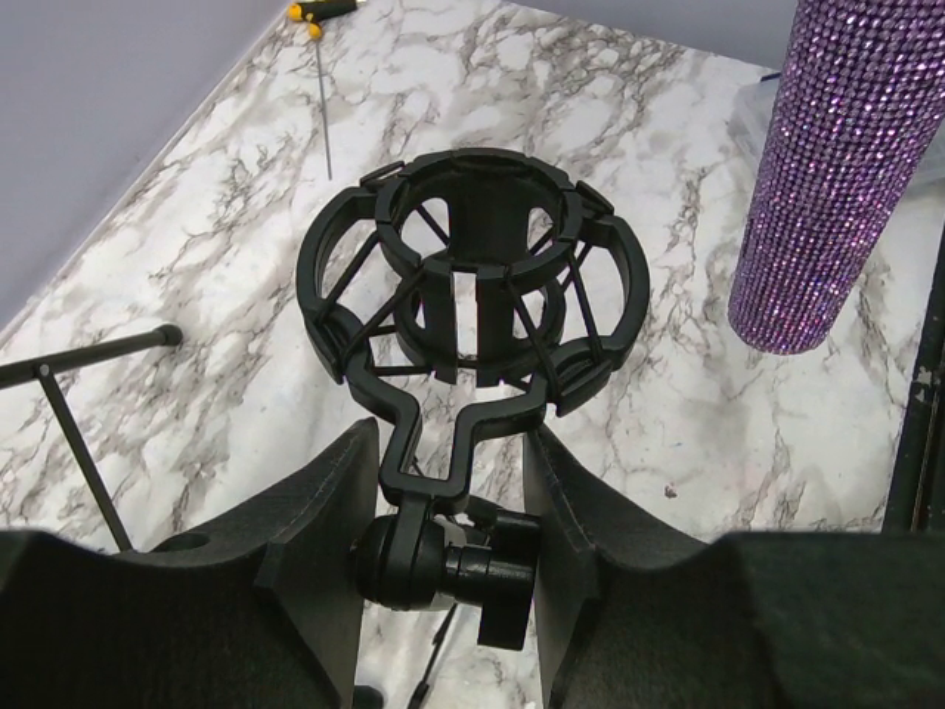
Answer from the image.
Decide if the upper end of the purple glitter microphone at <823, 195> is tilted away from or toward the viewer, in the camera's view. Toward
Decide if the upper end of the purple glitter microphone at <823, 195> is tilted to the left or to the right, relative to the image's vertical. Right
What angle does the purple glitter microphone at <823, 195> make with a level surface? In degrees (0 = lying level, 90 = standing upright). 77 degrees
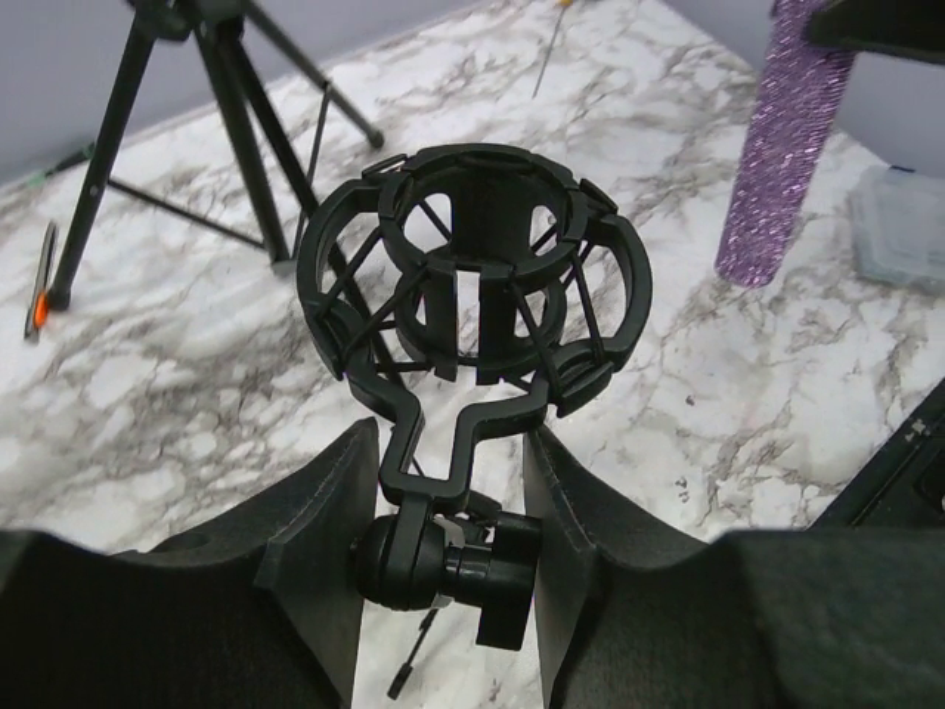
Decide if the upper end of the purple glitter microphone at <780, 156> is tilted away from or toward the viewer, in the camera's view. Toward
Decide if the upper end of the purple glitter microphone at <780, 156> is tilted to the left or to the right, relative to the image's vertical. Right
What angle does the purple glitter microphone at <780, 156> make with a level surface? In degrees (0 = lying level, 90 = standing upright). 67 degrees
